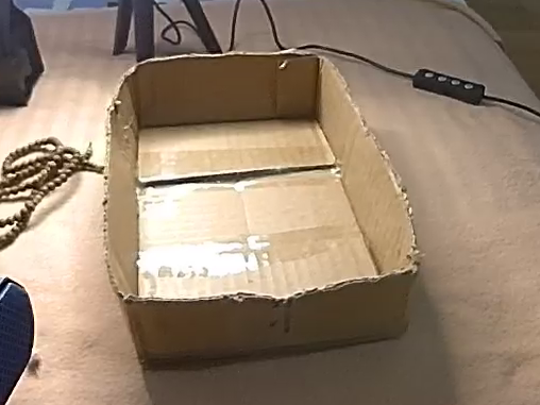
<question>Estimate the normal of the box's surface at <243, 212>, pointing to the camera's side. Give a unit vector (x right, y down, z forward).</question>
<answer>(0.01, -0.76, -0.64)</answer>
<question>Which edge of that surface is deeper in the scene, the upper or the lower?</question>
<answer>the upper edge</answer>
